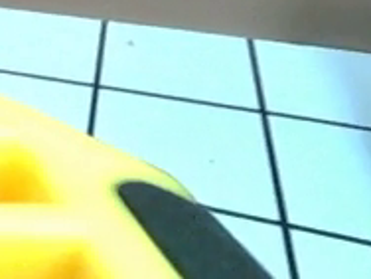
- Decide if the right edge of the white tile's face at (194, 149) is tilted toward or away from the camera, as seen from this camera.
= away
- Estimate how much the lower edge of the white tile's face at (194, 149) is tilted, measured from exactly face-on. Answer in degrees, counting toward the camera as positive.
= 53
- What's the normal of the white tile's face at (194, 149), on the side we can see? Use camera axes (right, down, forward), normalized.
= [0.09, -0.80, -0.59]
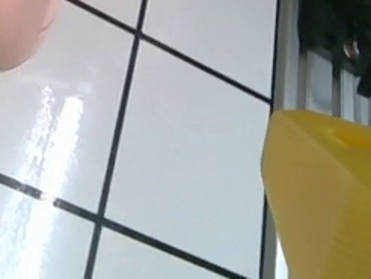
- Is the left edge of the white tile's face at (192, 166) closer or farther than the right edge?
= closer
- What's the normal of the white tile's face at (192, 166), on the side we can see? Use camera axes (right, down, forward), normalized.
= [0.64, -0.13, -0.76]
